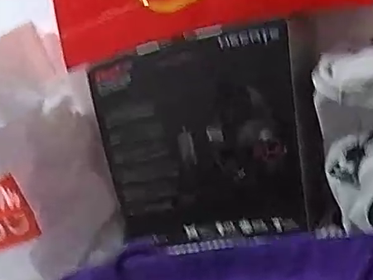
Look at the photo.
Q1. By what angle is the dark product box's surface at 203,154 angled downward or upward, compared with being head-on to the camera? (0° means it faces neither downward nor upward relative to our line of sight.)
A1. 19° down

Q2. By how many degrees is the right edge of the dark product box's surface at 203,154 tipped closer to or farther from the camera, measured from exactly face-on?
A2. 22° closer

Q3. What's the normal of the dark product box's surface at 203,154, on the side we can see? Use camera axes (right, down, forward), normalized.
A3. (-0.39, 0.27, -0.88)

